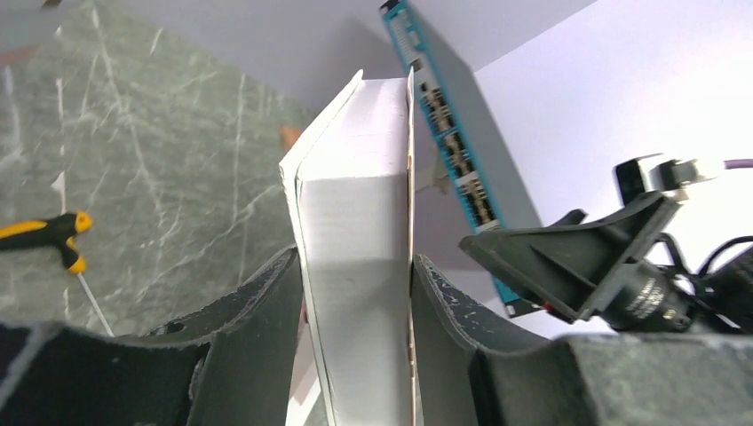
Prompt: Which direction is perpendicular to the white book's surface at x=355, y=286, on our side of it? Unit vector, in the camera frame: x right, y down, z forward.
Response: [-0.02, 0.45, -0.89]

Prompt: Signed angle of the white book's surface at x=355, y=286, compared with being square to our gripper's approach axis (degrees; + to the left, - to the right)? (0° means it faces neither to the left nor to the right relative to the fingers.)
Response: 1

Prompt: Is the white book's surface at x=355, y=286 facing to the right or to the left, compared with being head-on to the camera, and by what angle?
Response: 5° to the left.

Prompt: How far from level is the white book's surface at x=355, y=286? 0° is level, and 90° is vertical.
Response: 79°.

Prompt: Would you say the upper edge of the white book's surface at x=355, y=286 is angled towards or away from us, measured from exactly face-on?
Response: Towards us.

